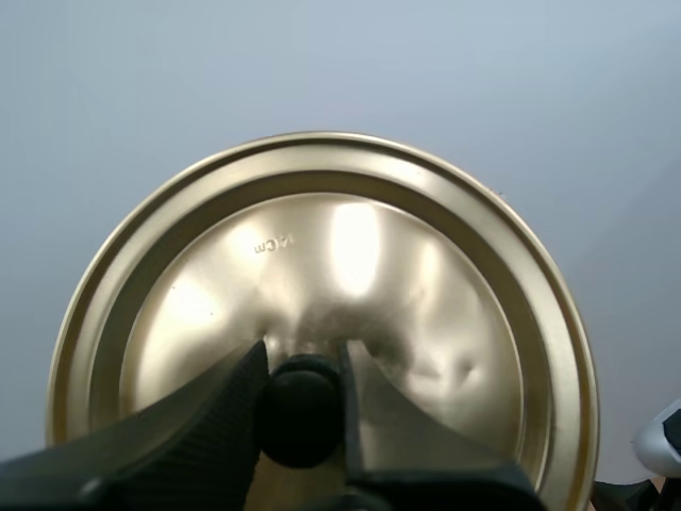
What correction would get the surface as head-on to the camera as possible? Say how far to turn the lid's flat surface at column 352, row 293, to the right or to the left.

turn it 4 degrees to the right

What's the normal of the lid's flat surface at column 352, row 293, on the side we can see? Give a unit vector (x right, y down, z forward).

x=-0.10, y=-0.11, z=-0.99

